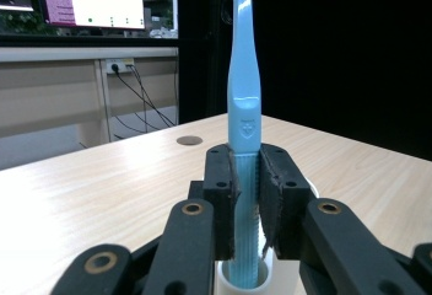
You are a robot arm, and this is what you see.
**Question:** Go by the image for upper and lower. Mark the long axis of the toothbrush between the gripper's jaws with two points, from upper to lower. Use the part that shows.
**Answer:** (243, 0) and (248, 288)

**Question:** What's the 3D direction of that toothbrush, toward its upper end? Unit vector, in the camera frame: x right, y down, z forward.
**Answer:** [-0.03, -0.99, -0.12]

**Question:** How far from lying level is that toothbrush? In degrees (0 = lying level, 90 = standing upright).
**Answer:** 72°

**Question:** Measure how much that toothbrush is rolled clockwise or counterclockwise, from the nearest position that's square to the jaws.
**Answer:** counterclockwise by 2°

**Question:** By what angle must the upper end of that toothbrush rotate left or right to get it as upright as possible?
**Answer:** turn it right by 7°

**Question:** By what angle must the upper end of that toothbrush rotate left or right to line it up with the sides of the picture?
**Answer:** turn it right by 1°

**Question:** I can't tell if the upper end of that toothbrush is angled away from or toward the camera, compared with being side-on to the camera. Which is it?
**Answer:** toward the camera

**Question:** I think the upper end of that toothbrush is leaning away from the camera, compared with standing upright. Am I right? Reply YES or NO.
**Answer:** YES

